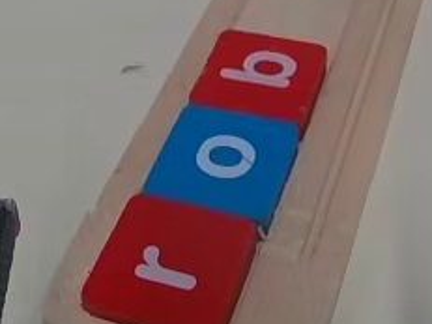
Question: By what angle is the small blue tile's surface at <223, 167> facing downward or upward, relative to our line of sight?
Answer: 41° up

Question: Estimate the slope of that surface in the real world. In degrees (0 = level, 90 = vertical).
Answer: 3°

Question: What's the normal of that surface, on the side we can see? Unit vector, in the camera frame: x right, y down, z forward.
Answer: (-0.01, -0.67, -0.75)

